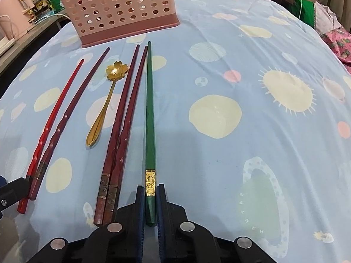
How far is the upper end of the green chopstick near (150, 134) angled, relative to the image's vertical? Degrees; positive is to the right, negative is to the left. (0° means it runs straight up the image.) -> -1
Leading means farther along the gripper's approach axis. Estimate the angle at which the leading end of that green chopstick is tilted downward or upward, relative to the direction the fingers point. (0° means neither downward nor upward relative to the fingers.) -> Up by 42 degrees
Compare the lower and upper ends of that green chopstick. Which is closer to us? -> Lower
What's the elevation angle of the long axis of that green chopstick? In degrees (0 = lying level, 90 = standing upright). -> 1 degree
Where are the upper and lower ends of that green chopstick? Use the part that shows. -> (149, 41) and (151, 226)
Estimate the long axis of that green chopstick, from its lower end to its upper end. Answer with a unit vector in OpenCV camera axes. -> (-0.09, -0.79, 0.60)
